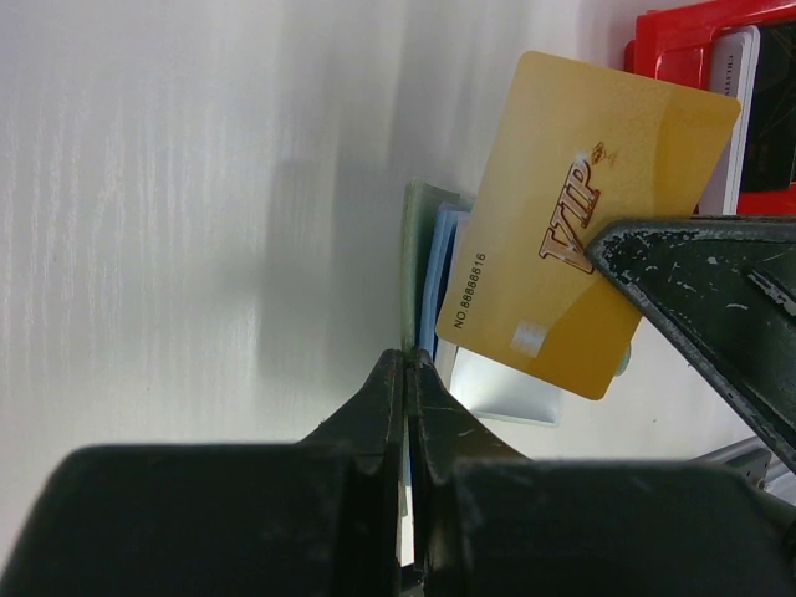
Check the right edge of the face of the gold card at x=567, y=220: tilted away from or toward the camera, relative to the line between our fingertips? Toward the camera.
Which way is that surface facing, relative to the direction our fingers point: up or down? Up.
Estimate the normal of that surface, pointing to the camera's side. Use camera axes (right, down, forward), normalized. x=-0.24, y=0.19, z=-0.95
